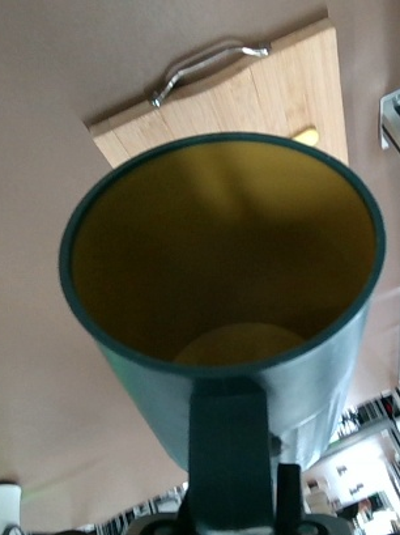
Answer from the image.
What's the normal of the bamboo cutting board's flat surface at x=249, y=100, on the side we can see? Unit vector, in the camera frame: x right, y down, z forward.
x=0.30, y=0.77, z=-0.57
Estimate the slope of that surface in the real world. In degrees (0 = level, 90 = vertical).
0°.
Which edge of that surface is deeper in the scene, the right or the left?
Right.
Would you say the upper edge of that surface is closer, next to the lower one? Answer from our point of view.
Yes.
